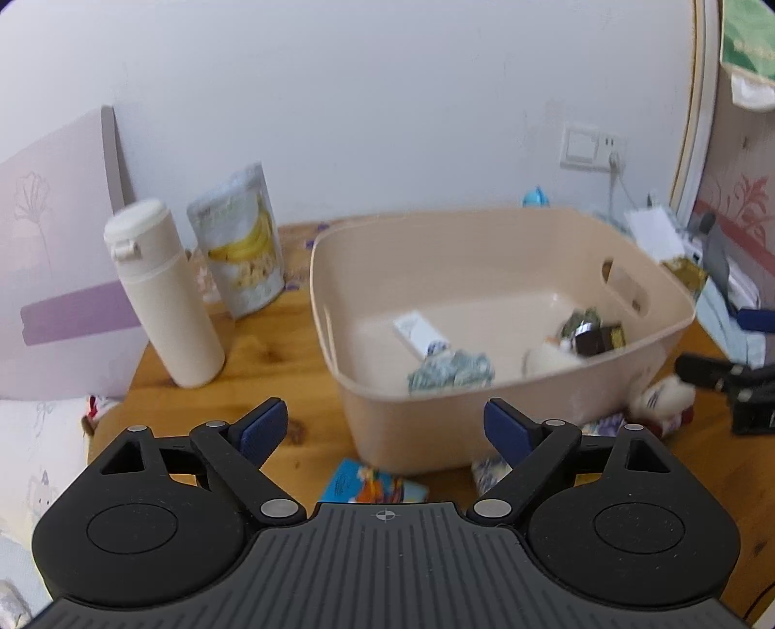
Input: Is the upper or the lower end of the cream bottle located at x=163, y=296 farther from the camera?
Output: The lower end
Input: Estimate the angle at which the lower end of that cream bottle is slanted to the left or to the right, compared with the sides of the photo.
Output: To the right by 23 deg
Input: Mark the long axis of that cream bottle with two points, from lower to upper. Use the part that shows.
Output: x=206, y=384 and x=130, y=205
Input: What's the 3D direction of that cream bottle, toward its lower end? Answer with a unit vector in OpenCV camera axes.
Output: x=0.01, y=0.77, z=0.64
